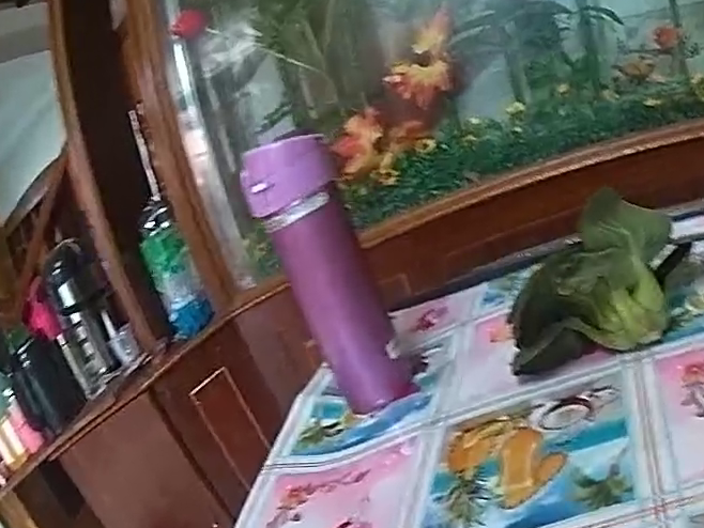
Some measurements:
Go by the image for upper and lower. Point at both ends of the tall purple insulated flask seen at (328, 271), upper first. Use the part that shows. (288, 131) and (382, 408)
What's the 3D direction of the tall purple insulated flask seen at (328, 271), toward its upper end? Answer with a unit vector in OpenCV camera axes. (-0.37, -0.91, -0.17)
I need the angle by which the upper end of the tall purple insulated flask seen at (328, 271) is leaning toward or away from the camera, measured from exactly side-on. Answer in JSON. {"direction": "toward", "degrees": 10}
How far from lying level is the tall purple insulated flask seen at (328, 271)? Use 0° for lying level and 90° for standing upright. 87°
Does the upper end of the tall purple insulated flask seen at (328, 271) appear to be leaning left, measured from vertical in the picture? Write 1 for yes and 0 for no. 1
